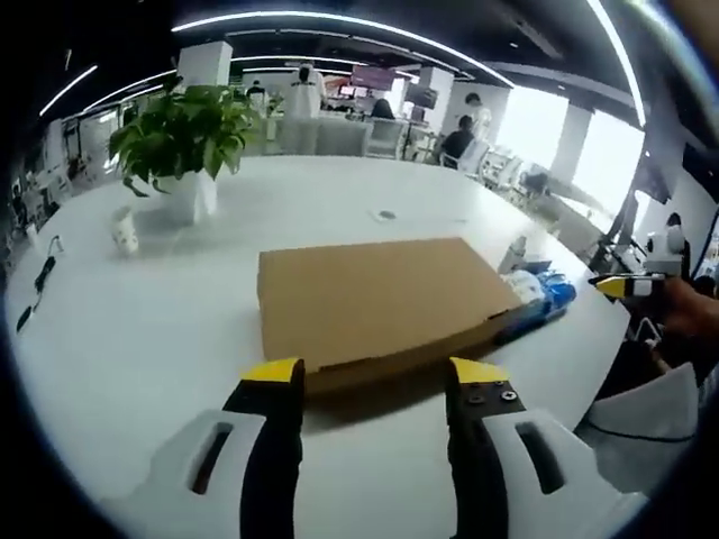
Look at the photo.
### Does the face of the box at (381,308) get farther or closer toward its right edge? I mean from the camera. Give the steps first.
Normal (right, down, forward): x=0.10, y=-0.73, z=-0.68
Result: Farther

